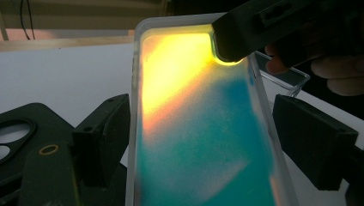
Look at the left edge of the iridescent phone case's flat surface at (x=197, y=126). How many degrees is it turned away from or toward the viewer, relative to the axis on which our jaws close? 3° away
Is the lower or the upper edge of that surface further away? upper
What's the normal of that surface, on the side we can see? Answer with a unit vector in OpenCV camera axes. [-0.06, -0.31, -0.95]
